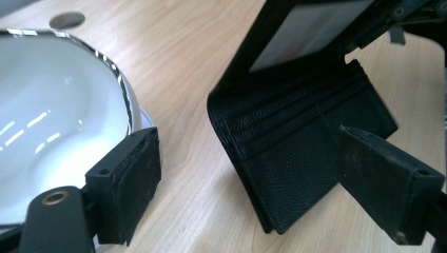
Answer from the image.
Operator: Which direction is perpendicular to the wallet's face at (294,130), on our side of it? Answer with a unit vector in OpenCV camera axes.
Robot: x=0.34, y=-0.26, z=-0.90
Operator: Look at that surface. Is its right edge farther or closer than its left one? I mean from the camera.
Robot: Farther.
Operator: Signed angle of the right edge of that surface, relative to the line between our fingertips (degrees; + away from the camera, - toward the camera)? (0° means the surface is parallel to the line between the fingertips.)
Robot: 20
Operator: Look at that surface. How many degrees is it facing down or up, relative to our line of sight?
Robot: Up by 18°.
